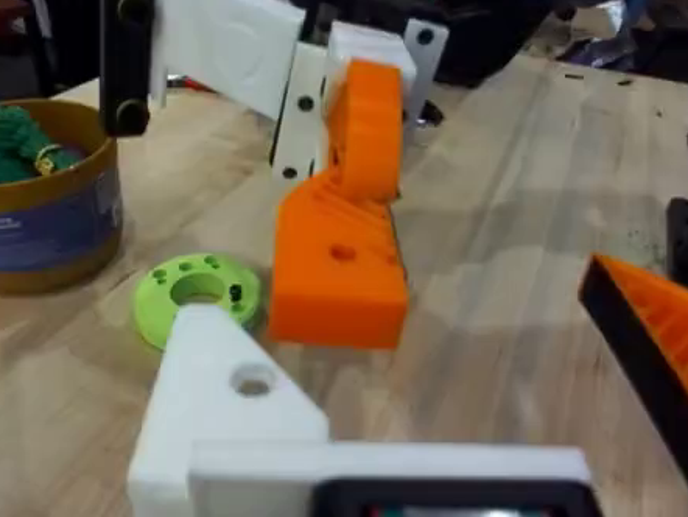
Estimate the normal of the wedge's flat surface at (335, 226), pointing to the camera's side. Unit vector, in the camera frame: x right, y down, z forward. [0.17, -0.80, -0.58]
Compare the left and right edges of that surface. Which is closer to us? Left
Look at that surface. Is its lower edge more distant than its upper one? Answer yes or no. No
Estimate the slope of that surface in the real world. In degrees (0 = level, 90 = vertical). 6 deg
